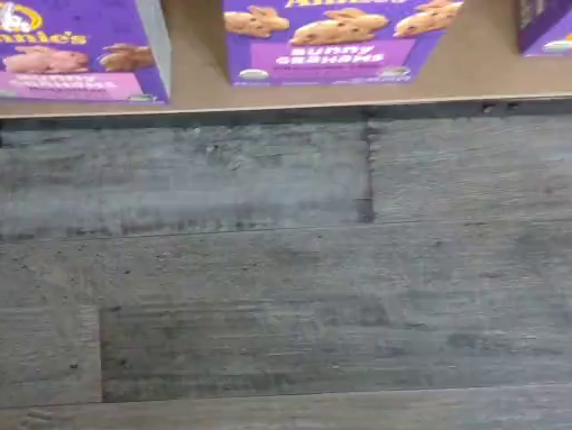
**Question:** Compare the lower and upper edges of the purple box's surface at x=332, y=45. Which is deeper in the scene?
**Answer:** lower

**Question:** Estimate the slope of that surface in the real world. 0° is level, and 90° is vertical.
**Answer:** 89 degrees

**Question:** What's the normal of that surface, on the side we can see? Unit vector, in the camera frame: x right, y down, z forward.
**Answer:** (0.02, 0.99, -0.15)

